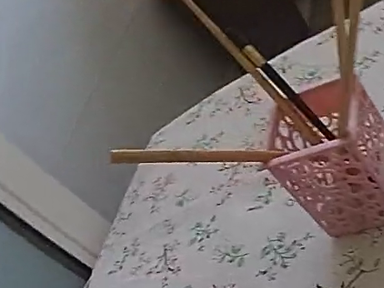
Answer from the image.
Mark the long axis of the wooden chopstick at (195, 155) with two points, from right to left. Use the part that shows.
(281, 155) and (110, 157)
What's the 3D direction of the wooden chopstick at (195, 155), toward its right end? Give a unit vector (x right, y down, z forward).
x=0.92, y=0.01, z=0.40
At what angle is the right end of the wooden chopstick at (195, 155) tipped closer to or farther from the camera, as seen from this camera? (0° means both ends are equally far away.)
25° farther
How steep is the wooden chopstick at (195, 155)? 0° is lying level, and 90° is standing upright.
50°
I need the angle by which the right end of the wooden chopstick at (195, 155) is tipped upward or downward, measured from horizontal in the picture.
0°
